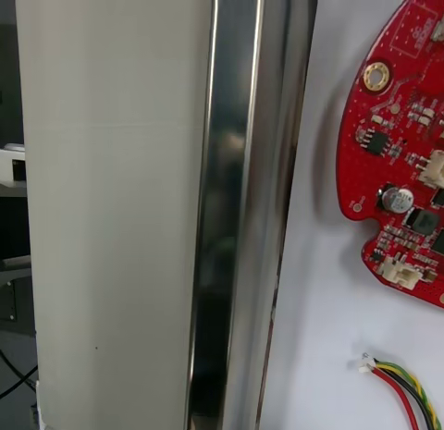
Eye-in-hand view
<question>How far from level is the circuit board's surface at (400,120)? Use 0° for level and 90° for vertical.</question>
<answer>7°</answer>
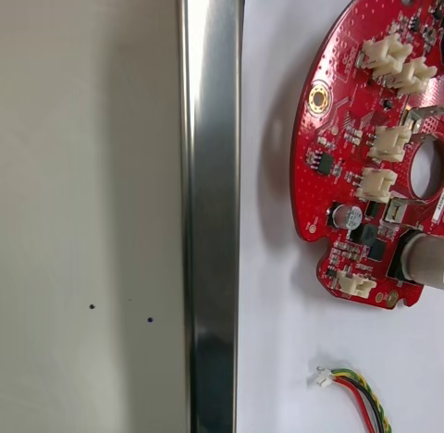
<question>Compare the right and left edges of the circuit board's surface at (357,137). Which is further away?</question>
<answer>right</answer>
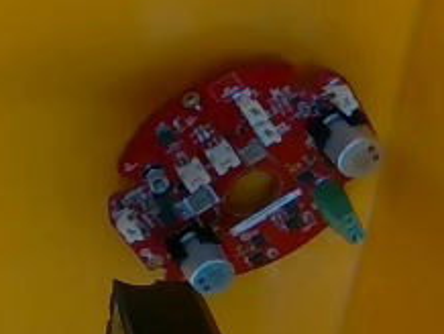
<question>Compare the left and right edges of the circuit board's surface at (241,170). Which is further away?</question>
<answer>right</answer>
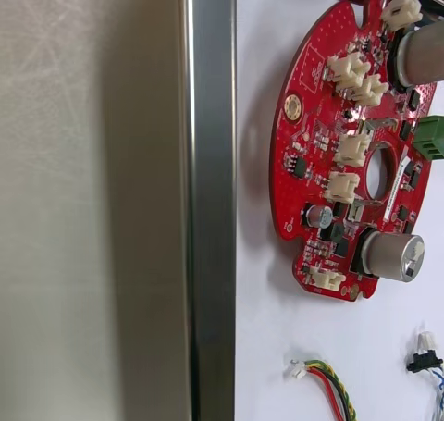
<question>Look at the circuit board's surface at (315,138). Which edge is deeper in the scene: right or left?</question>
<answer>right</answer>
